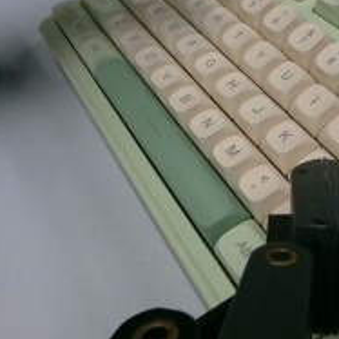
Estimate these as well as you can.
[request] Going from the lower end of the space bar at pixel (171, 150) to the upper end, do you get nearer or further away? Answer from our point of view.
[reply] Further away.
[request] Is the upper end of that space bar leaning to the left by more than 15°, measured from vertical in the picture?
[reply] Yes.
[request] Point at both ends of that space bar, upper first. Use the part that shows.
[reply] (107, 60) and (229, 233)
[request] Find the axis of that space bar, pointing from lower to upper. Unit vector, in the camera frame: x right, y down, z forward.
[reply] (-0.42, -0.64, 0.64)
